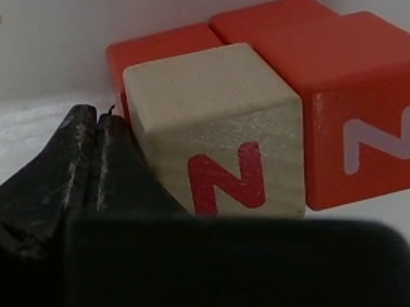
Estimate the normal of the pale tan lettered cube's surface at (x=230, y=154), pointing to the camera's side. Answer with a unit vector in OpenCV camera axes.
[0.26, 0.48, -0.84]
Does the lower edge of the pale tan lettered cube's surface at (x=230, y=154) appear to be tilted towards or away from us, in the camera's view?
away
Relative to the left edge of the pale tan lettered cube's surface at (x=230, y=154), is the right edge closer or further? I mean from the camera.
further
